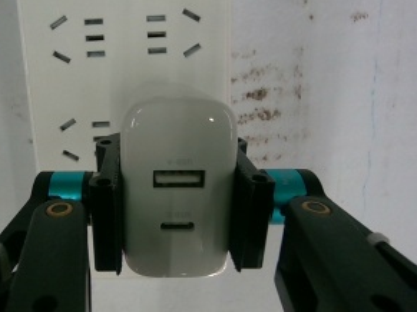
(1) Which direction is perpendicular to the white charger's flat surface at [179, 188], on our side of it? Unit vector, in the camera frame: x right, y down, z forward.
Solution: [0.21, 0.25, -0.94]
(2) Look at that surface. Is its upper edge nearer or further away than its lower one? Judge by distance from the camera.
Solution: nearer
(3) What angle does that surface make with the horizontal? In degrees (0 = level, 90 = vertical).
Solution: 1°
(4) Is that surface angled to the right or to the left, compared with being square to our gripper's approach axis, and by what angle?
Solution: left by 1°
